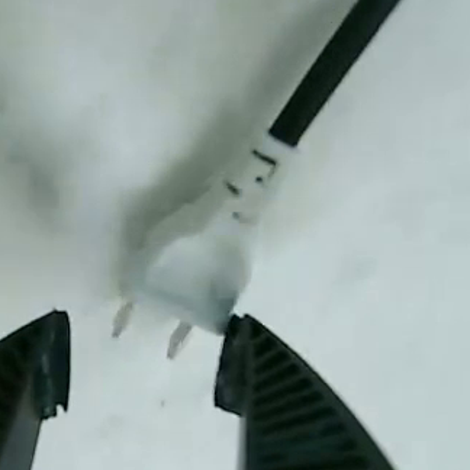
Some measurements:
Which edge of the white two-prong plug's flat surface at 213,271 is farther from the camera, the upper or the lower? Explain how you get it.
Normal (right, down, forward): x=0.06, y=0.42, z=-0.90
Result: lower
